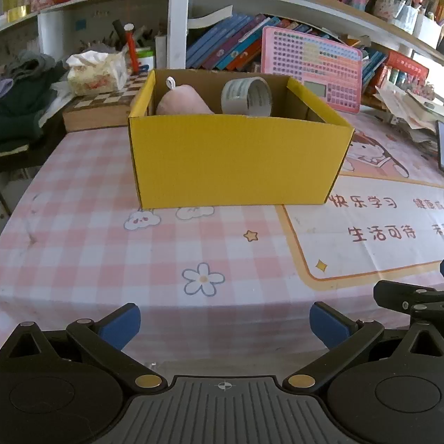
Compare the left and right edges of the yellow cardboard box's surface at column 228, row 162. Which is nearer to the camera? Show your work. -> Normal (right, down, forward): [0.13, 0.73, -0.67]
Result: The left edge
